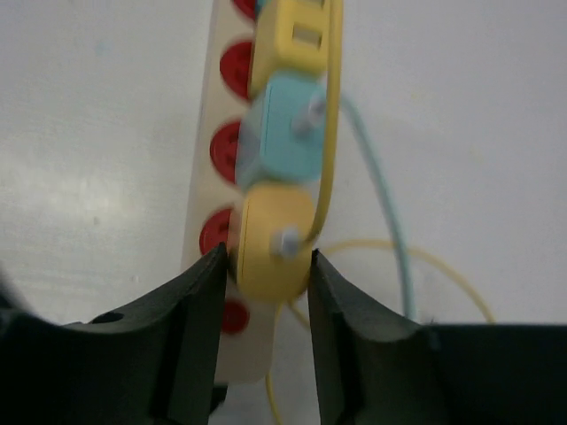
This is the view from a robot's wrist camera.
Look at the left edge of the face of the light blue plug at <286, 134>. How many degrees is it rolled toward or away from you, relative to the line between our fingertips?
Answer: Toward by 14 deg
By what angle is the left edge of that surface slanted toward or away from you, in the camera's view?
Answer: Toward by 15 deg
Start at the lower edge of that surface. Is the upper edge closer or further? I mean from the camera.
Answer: Further
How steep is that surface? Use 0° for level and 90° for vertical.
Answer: 7 deg
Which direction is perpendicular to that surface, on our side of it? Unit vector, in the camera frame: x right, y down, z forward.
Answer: [0.23, -0.11, -0.97]
